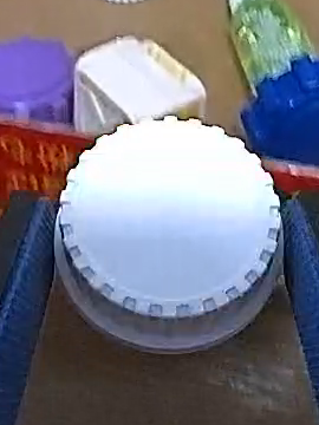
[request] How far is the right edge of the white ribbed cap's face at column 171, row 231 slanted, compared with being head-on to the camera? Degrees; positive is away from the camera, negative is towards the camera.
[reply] -1
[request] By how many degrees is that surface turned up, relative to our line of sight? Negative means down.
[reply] 21
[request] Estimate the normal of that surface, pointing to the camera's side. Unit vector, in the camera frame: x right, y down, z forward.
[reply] [-0.03, -0.38, -0.93]
